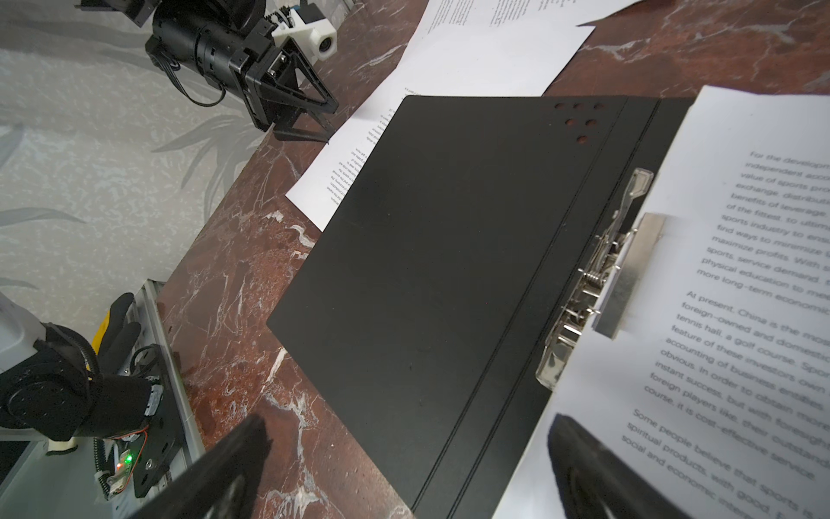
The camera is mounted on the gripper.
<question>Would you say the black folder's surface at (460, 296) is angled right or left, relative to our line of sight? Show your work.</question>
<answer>Normal (right, down, forward): x=-0.48, y=-0.43, z=-0.77
Result: left</answer>
